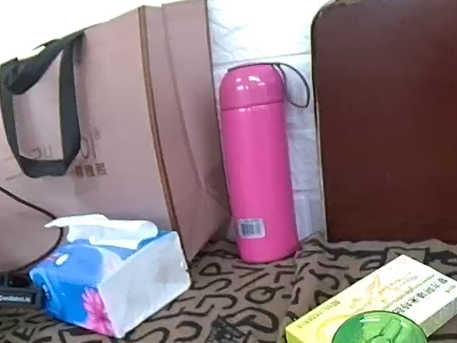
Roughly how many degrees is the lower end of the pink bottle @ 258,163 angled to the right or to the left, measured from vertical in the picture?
to the right by 6°
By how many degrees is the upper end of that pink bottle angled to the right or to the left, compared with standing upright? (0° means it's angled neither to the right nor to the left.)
to the right by 2°
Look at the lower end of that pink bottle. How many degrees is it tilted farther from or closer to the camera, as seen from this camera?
farther from the camera by 6°
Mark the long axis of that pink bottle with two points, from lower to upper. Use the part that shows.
271,262 and 250,64
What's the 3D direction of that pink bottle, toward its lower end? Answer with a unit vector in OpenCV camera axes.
(0.16, 0.98, 0.11)
